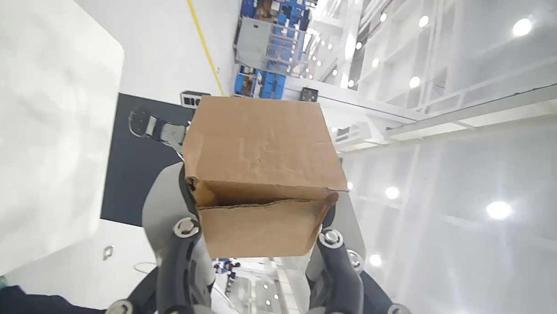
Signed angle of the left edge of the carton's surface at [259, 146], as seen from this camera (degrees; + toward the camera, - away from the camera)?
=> 5
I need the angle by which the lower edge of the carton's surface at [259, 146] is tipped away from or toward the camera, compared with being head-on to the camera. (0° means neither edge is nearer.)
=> 49° toward
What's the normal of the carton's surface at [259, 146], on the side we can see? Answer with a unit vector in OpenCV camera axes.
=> [0.12, -0.72, -0.69]
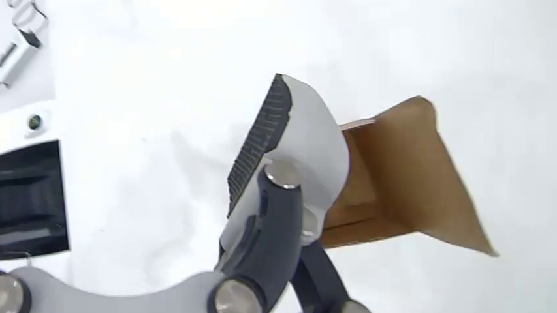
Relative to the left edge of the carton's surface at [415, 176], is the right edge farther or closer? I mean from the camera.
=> Closer
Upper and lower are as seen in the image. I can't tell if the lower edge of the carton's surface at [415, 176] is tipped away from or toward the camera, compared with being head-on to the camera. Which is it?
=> Away
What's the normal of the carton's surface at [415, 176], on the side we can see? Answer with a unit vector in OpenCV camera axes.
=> [-0.96, 0.27, -0.04]
